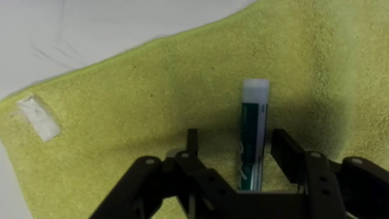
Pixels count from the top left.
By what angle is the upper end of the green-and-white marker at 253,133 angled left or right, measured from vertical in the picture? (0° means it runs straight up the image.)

2° right

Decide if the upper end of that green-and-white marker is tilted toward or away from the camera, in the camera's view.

toward

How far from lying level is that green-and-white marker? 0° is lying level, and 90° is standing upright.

1°

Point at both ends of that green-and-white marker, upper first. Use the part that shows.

255,78 and 250,191

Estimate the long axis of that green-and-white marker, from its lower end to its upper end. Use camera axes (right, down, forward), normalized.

[0.02, -1.00, -0.09]

